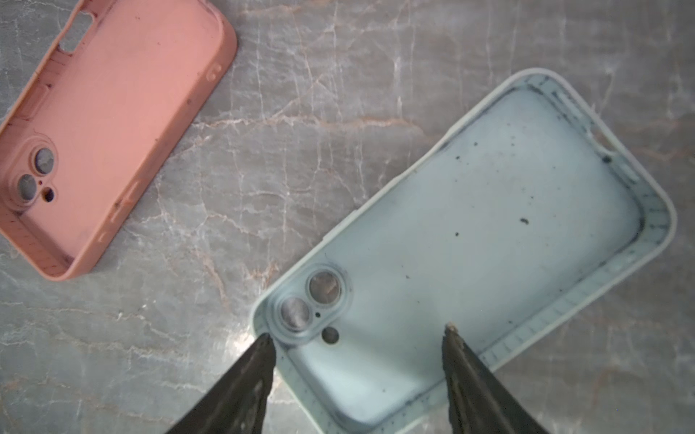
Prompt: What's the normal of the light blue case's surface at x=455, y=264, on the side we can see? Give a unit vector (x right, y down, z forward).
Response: (-0.19, 0.04, -0.98)

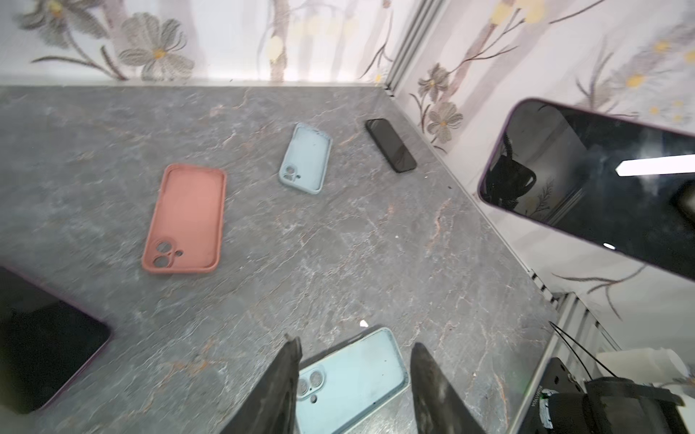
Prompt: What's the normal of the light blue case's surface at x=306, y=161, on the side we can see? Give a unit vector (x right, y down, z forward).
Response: (0.37, -0.52, -0.77)

